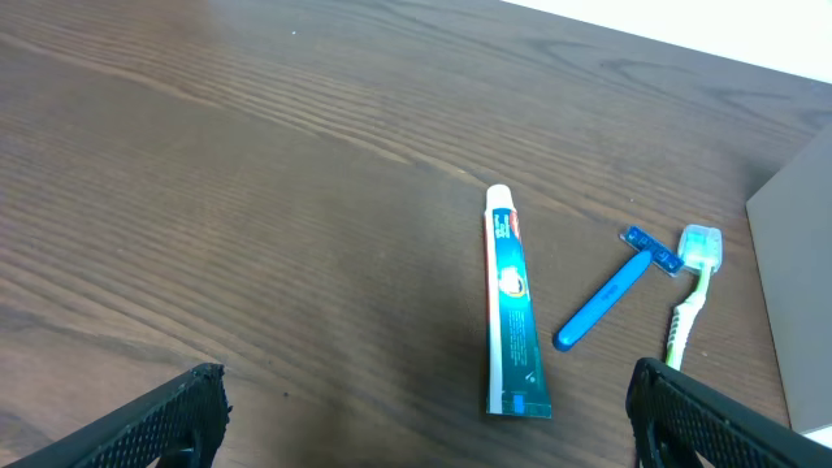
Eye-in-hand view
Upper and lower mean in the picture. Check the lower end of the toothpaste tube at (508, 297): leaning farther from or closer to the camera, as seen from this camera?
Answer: Closer to the camera
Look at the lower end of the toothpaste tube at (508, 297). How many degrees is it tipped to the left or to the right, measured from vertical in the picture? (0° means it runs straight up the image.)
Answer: To the right by 5 degrees
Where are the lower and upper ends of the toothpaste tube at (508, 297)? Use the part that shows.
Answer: (519, 418) and (498, 184)
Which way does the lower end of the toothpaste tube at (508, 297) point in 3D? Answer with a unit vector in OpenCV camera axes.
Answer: (-0.04, 0.83, -0.55)
